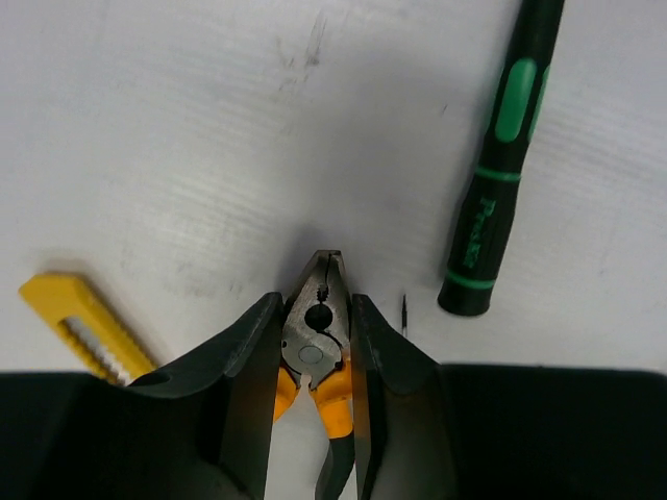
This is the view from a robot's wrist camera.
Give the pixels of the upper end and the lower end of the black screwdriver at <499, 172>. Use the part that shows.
<545, 0> and <460, 315>
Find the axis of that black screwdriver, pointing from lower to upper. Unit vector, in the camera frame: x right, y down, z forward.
[0.11, -0.92, -0.38]
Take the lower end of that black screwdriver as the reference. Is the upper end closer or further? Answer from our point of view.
Closer
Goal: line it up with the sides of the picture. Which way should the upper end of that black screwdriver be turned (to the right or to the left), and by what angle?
Turn it 15 degrees left
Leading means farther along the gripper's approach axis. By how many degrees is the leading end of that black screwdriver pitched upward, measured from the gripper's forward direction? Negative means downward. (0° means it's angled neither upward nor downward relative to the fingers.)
63
